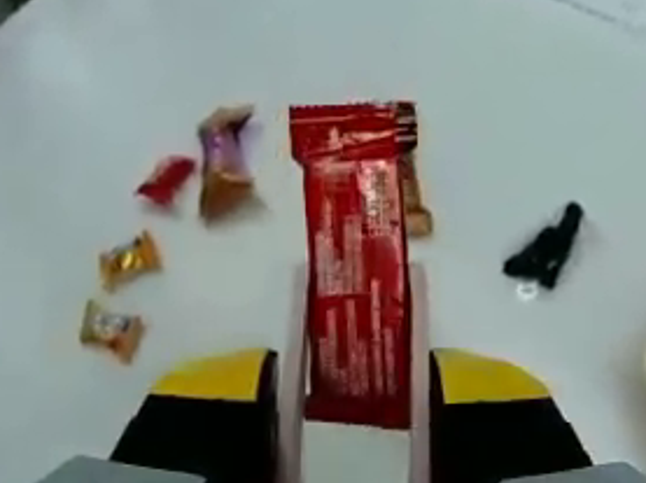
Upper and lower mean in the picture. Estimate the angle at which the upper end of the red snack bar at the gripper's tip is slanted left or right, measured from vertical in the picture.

Left by 2 degrees

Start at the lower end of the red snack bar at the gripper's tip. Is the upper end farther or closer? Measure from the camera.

Farther

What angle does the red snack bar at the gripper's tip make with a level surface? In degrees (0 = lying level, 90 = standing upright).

15 degrees

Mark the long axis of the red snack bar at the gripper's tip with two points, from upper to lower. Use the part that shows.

<350, 105> and <361, 430>

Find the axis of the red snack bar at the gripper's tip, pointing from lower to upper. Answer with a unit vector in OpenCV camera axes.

x=-0.01, y=-0.98, z=0.22

